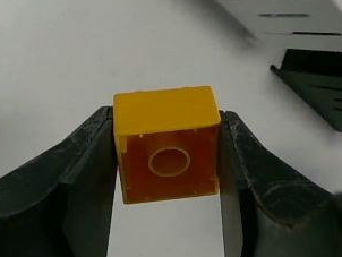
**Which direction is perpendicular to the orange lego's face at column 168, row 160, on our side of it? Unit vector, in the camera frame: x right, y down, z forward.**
x=0.09, y=0.65, z=-0.75

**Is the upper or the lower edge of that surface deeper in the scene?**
lower

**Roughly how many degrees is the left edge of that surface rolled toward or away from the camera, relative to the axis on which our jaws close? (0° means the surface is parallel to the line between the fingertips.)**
toward by 7°

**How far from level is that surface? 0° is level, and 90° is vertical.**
43°

